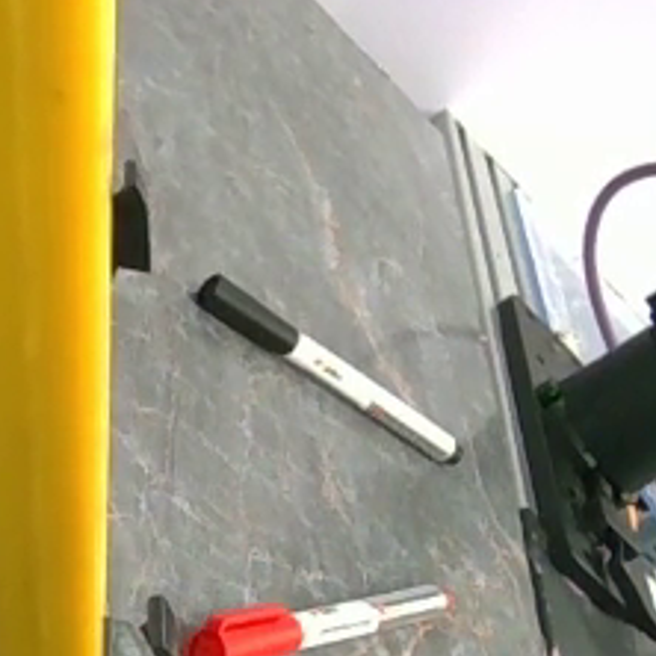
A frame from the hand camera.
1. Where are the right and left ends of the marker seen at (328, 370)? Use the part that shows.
(459, 456) and (201, 285)
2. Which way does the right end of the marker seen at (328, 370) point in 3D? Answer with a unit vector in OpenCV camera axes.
[0.62, 0.43, 0.66]
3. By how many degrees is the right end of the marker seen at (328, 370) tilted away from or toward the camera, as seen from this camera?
43 deg away
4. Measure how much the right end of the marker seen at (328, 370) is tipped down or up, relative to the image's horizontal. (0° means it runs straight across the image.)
33 deg down
